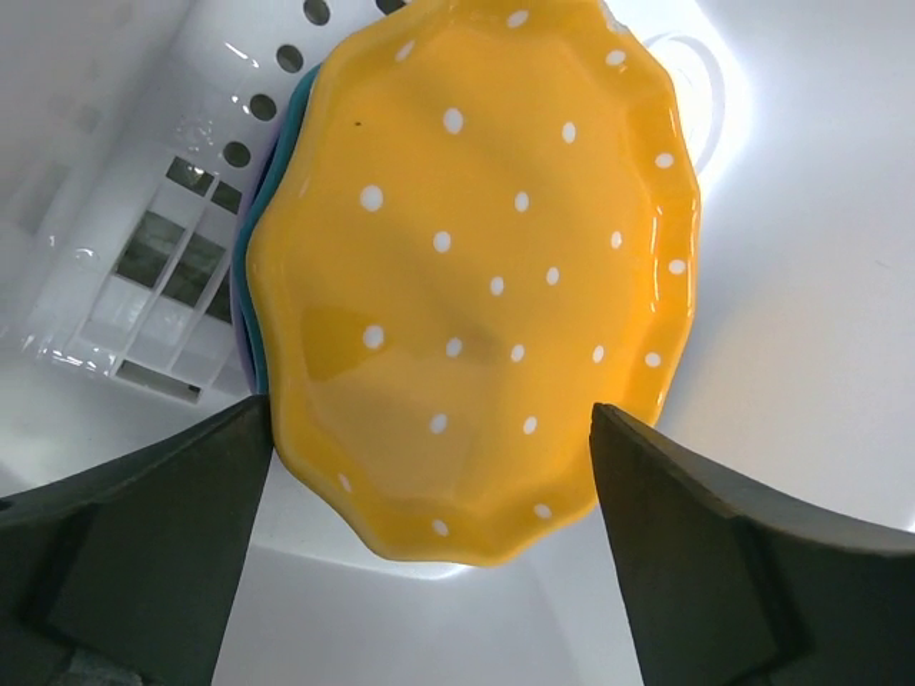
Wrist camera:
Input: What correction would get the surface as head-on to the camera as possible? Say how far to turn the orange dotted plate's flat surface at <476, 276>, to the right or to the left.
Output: Turn it to the left by 38 degrees.
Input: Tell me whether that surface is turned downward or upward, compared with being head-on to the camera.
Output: Downward.
